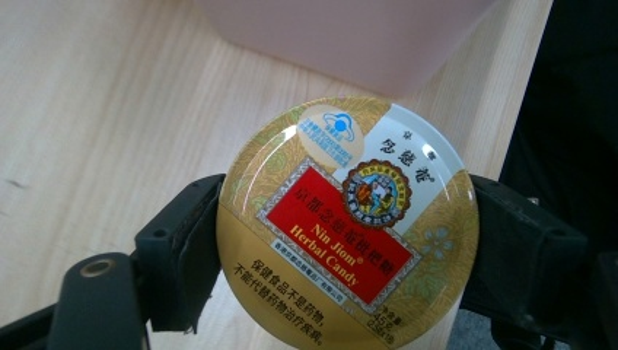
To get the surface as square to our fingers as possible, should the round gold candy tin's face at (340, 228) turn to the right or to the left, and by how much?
Turn it to the right by 2°

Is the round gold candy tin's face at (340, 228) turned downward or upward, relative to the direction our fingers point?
Upward

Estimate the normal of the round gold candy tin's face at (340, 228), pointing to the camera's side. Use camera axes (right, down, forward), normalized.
(-0.03, 0.03, -1.00)

